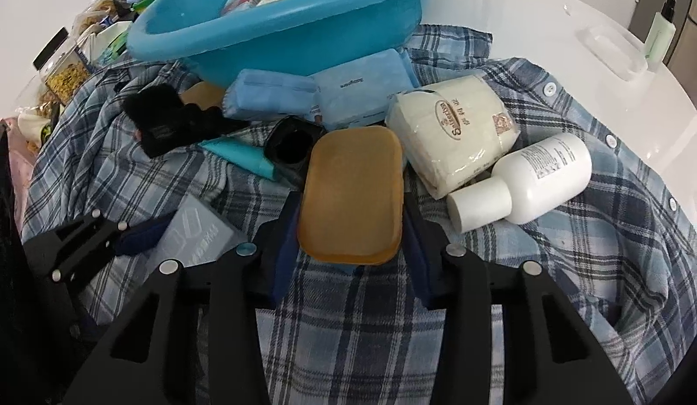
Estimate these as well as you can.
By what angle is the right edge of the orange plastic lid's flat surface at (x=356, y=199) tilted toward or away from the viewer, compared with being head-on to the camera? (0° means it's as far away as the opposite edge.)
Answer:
11 deg toward
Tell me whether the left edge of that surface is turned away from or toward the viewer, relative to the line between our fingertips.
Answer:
away
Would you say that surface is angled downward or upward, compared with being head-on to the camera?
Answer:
up
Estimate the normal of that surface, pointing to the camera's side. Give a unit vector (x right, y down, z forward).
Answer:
x=-0.21, y=-0.30, z=-0.93
